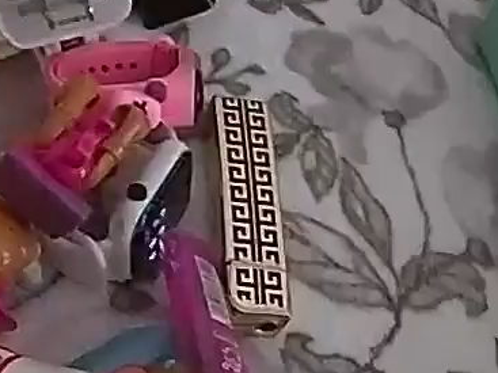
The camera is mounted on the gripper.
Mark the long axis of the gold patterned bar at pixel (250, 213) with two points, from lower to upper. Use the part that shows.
(258, 338) and (237, 88)
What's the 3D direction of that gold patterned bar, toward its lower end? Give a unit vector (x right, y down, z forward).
[0.08, 0.83, -0.55]
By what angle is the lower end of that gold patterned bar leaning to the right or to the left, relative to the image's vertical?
Right by 5 degrees.
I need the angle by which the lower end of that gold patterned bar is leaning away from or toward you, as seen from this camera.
Toward by 32 degrees.
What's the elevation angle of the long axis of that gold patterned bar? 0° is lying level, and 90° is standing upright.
0 degrees.
